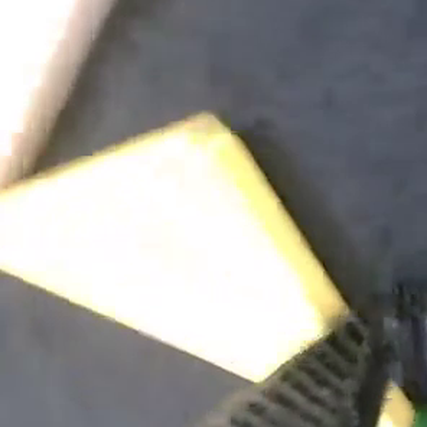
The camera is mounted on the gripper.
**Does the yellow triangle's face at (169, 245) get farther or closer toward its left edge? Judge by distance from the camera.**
Farther

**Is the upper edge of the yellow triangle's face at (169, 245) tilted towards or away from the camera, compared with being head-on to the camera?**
Towards the camera

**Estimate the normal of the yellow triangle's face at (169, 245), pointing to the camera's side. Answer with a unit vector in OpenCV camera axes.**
(-0.50, 0.61, -0.62)

